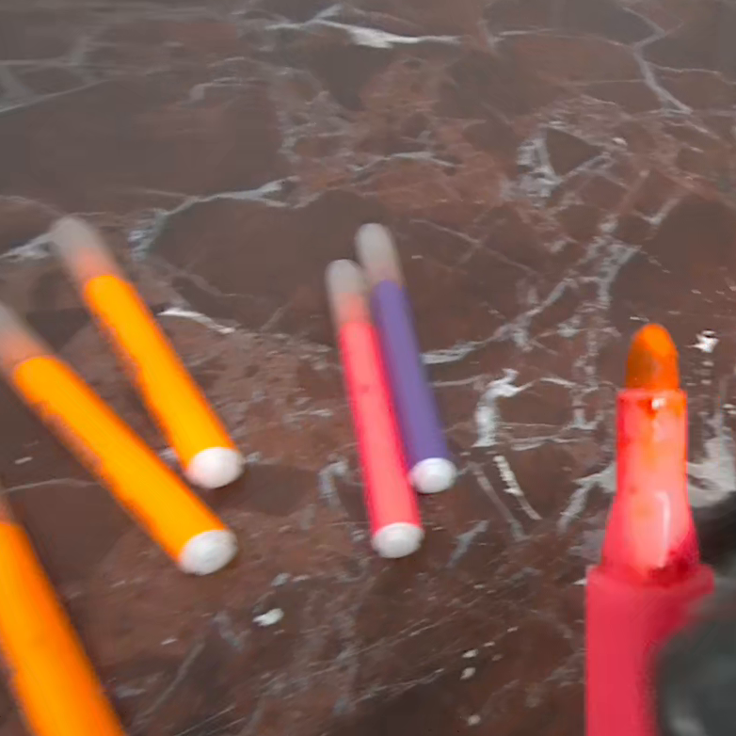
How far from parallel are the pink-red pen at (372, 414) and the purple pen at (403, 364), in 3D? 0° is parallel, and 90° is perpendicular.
0 deg

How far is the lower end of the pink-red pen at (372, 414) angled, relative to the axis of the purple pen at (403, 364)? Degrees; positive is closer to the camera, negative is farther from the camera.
0

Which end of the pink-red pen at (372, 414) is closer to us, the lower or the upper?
lower

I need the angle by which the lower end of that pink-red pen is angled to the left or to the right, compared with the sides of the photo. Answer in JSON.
{"direction": "right", "degrees": 12}

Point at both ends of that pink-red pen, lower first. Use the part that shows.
(402, 556) and (340, 260)

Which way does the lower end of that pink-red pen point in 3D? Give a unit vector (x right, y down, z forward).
x=0.13, y=0.71, z=-0.69

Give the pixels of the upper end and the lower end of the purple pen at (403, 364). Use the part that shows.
(368, 223) and (435, 492)

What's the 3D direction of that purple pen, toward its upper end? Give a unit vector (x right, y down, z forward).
x=-0.13, y=-0.71, z=0.69

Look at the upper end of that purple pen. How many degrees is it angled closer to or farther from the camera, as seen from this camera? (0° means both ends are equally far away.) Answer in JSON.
{"direction": "farther", "degrees": 46}

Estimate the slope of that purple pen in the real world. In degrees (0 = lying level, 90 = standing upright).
0 deg

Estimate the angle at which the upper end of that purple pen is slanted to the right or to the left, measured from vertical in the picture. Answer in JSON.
{"direction": "left", "degrees": 14}

